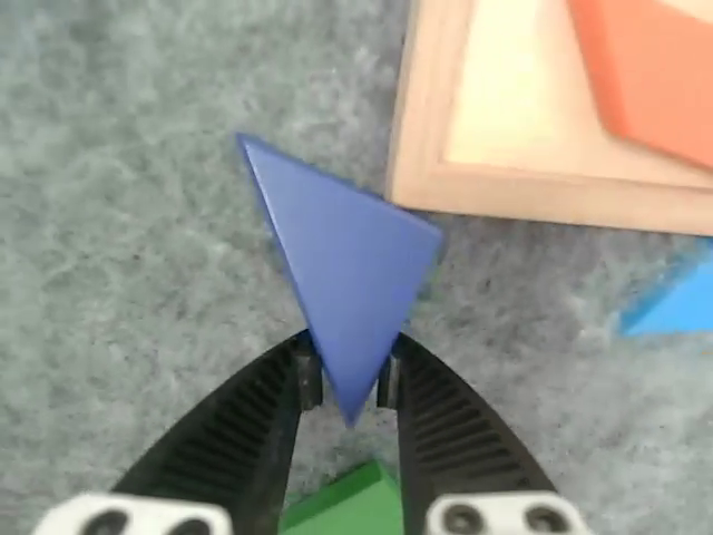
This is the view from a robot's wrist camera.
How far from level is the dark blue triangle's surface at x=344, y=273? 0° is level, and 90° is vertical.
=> 11°
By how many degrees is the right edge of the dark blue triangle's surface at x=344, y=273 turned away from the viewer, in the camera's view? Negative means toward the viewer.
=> 8
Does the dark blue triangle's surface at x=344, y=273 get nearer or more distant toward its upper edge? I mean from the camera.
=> nearer
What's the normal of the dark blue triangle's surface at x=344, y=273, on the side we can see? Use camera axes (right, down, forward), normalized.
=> (0.16, 0.25, -0.95)
